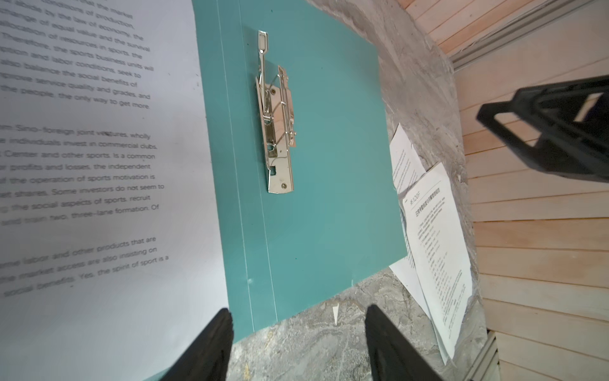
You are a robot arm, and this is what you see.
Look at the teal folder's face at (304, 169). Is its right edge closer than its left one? No.
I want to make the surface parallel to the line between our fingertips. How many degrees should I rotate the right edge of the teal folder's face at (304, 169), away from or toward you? Turn it 37 degrees toward me.
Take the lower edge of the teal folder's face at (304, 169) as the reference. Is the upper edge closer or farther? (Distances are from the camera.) Farther.
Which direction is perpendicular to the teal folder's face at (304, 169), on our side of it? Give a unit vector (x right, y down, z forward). x=0.63, y=-0.13, z=-0.77
